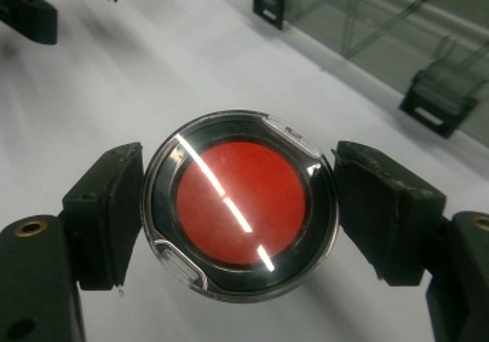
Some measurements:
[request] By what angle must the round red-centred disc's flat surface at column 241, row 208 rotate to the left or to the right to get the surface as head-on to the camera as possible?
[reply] Turn it left by 3 degrees.
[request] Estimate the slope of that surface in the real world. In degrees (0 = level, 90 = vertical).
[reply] 14 degrees.
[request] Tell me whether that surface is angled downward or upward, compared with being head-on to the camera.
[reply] Up.
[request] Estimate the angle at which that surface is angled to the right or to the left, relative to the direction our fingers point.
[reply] Left by 3 degrees.
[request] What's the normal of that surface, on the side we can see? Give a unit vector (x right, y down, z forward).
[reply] (0.06, -0.35, -0.94)
